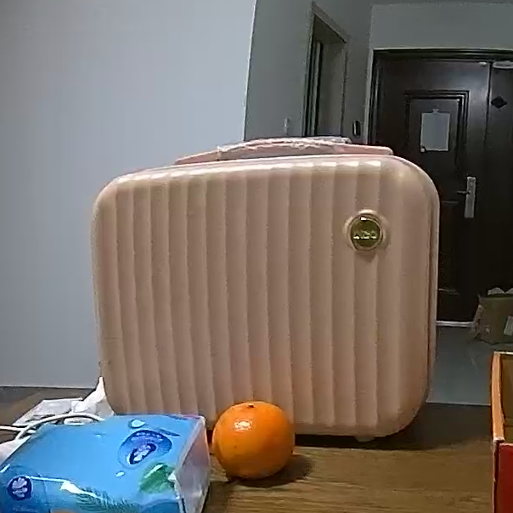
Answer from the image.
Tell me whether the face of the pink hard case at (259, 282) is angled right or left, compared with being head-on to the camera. left
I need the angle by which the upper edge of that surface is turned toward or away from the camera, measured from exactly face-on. 7° toward the camera
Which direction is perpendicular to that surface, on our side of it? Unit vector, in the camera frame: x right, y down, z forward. x=-0.34, y=0.08, z=-0.94
